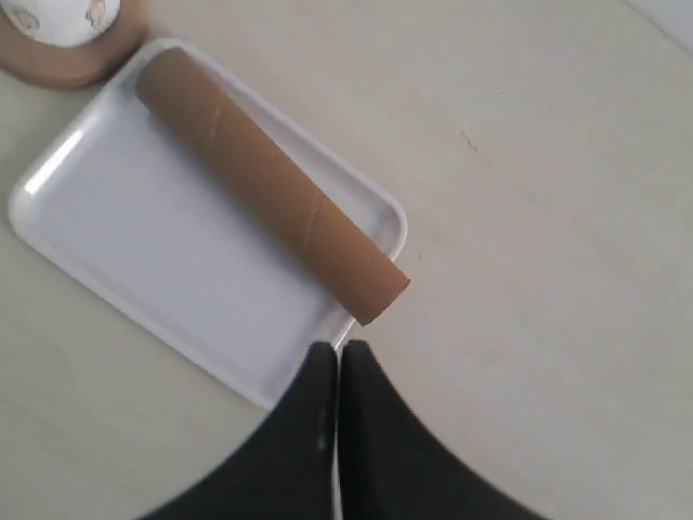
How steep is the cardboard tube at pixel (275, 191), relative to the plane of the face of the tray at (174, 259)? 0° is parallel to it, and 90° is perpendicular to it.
2°
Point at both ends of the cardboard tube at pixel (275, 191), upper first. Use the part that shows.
(149, 62) and (387, 306)
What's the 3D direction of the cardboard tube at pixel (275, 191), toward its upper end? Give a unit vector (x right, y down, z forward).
(-0.70, -0.72, 0.00)
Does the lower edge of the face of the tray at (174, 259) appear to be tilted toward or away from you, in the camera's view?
toward
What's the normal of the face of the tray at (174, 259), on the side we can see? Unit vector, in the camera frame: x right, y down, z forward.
(0.20, -0.14, -0.97)
